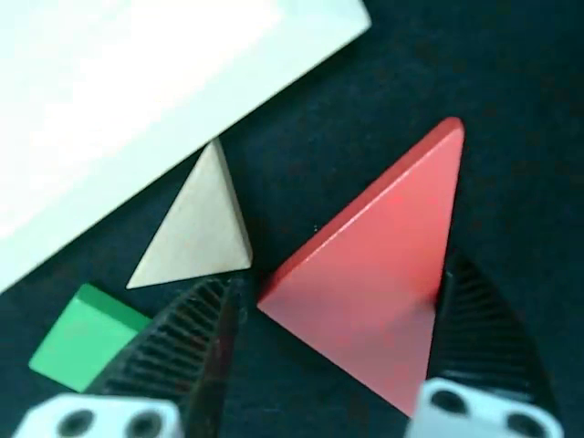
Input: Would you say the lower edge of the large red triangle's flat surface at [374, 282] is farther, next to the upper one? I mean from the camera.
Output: Yes
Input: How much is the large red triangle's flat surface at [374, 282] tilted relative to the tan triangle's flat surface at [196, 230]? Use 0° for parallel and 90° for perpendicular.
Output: 5°
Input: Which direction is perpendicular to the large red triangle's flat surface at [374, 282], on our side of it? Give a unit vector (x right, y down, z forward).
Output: (-0.02, 0.49, -0.87)
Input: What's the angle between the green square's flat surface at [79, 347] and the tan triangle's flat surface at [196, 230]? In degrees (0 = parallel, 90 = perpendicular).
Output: 5°
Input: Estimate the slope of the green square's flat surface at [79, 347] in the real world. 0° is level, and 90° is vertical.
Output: 2°
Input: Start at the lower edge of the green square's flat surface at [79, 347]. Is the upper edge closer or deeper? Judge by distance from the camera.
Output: Closer
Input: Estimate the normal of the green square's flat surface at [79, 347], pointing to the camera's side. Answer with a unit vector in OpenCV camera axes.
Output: (-0.02, 0.46, -0.89)
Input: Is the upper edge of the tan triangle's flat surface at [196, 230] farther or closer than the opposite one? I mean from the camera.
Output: Closer
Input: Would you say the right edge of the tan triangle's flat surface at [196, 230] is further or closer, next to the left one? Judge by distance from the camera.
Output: Closer
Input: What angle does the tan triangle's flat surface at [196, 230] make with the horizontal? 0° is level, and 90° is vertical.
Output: 4°
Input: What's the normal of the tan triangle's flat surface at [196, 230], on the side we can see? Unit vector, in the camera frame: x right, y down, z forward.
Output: (-0.10, 0.47, -0.88)
